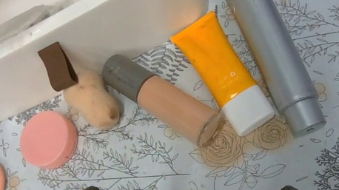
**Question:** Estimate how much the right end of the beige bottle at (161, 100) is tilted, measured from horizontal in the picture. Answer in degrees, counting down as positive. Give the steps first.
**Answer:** Ends: right (212, 136); left (106, 61)
Result: 35

